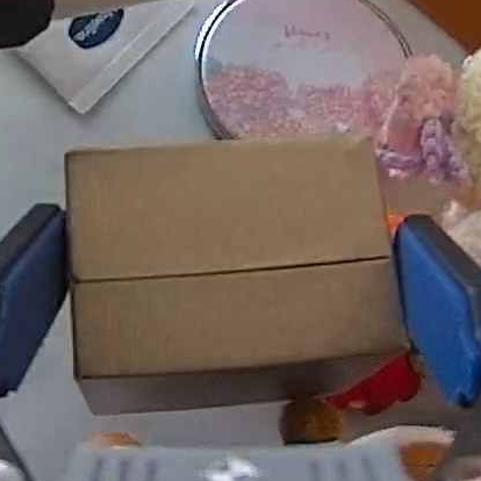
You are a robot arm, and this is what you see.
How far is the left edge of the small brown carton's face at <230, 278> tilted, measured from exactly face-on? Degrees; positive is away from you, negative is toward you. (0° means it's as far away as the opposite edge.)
-4

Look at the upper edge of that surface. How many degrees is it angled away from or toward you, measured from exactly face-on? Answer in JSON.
{"direction": "away", "degrees": 15}

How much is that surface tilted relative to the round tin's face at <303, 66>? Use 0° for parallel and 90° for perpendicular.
1 degree

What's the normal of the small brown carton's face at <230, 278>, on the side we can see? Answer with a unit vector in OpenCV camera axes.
(0.08, -0.30, -0.95)

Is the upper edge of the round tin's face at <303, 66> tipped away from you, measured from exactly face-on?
yes

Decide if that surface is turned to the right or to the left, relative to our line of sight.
right

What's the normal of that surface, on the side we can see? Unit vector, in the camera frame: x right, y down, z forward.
(0.10, -0.32, -0.94)

